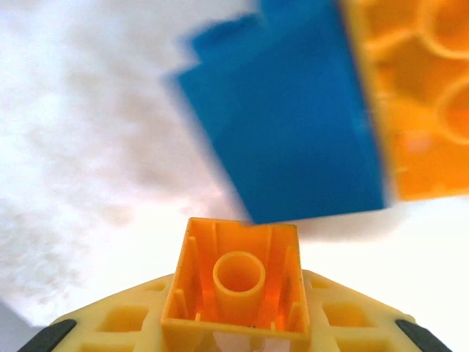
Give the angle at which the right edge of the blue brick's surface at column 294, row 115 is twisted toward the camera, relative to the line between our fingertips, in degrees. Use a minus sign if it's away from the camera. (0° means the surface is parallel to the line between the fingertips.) 21
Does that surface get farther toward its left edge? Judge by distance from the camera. yes
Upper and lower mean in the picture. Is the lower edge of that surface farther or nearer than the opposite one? farther
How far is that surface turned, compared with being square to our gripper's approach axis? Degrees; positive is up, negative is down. -9
